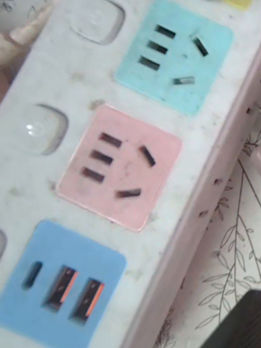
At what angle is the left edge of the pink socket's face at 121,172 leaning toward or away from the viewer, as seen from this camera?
away from the viewer by 32 degrees

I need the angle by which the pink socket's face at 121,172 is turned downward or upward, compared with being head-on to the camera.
upward by 1 degree

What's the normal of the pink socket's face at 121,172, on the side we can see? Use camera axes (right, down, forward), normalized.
(-0.51, -0.01, -0.86)

